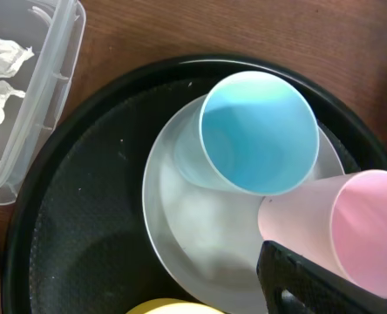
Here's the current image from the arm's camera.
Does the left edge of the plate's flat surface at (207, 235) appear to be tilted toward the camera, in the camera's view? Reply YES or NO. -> YES
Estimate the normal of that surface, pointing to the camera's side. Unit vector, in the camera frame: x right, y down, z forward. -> [0.40, -0.16, -0.90]
